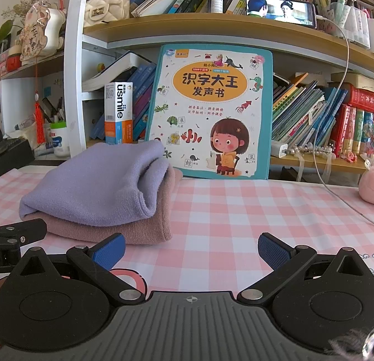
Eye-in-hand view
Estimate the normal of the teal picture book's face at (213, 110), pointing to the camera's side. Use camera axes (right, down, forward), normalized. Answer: [-0.19, 0.03, -0.98]
